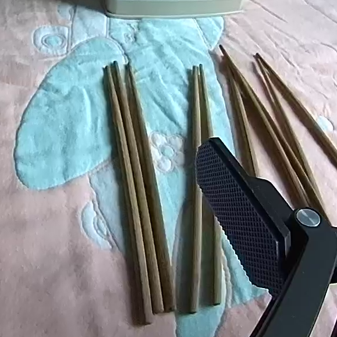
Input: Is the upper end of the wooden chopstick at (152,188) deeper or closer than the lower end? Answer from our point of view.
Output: deeper
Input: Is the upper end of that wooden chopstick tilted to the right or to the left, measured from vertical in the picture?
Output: to the left
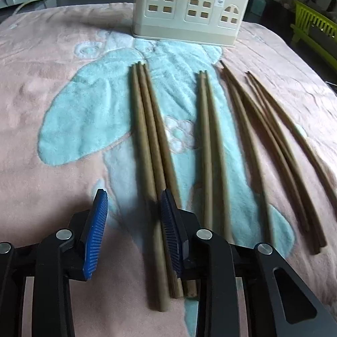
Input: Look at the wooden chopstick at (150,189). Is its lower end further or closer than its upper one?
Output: closer
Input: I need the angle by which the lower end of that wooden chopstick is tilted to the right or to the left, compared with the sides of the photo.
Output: to the right by 8 degrees
